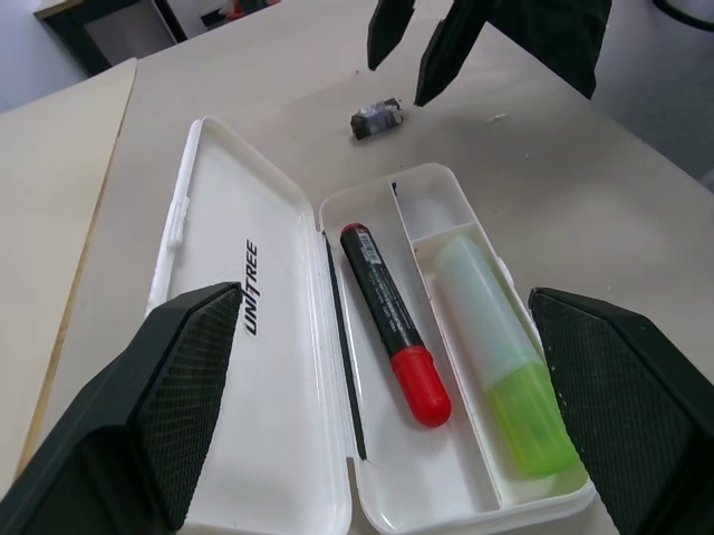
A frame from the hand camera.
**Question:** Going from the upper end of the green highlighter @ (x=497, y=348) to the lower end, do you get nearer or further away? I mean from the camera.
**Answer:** Nearer

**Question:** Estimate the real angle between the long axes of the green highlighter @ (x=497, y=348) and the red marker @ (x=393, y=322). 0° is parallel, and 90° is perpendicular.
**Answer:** 10 degrees

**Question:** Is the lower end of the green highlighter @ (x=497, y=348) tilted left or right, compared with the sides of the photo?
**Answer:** Right

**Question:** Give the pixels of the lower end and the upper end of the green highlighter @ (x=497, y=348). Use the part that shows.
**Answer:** (x=550, y=474) and (x=450, y=239)

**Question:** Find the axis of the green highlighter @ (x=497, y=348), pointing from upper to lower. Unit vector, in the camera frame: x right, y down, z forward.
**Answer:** x=0.11, y=0.67, z=-0.73

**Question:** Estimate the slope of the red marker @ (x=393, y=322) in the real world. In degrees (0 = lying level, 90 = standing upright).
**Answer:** 3 degrees

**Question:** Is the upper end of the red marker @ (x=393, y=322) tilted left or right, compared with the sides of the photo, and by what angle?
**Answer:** 23 degrees left

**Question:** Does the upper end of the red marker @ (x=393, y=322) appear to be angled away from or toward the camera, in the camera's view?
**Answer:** Away

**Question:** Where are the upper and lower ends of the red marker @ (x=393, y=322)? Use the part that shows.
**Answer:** (x=351, y=223) and (x=437, y=426)

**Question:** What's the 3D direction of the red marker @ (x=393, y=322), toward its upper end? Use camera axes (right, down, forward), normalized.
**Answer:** x=-0.28, y=-0.70, z=0.66

